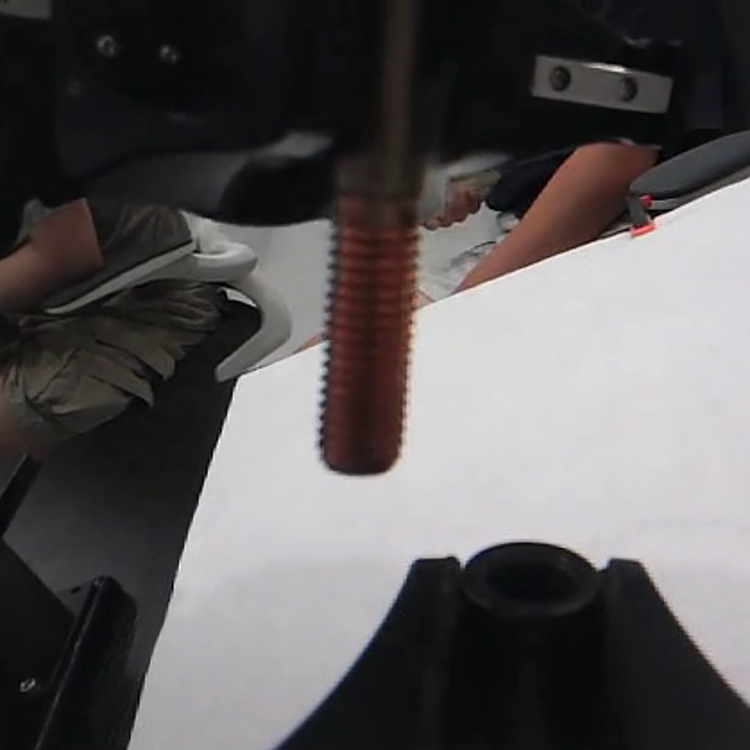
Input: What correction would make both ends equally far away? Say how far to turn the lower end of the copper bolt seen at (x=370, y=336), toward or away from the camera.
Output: Turn it 15° toward the camera.
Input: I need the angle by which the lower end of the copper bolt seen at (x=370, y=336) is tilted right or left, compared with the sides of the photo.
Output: 7° left.
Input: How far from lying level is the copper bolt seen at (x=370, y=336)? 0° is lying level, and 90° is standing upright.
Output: 56°.
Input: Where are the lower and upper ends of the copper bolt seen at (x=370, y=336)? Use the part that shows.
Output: (x=353, y=475) and (x=387, y=195)
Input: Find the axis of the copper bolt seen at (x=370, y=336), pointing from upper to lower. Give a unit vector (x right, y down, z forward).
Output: (-0.12, 0.95, 0.30)
